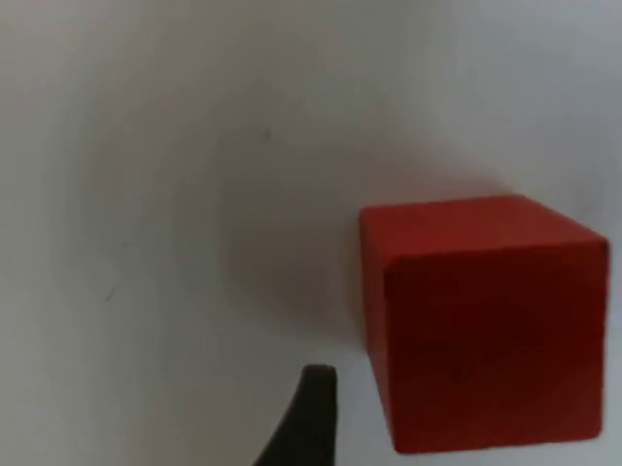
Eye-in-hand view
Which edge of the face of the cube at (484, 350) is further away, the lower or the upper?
Lower
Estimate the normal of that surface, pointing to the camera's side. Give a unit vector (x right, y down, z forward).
(-0.01, 0.19, -0.98)
